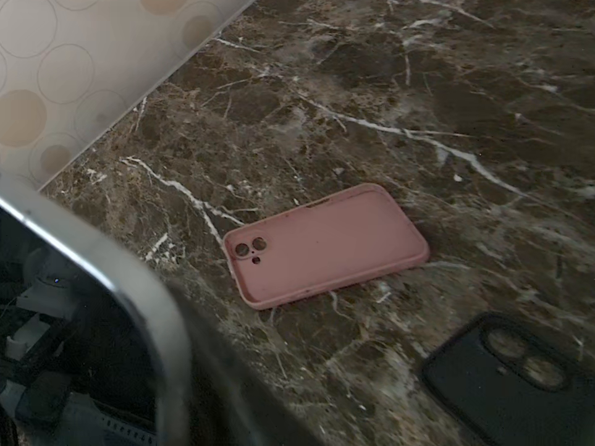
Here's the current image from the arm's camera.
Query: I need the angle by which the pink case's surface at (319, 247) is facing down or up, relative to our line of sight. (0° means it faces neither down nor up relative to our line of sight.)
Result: Up by 29°.
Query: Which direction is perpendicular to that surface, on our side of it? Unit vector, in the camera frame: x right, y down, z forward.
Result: x=-0.26, y=-0.50, z=-0.82
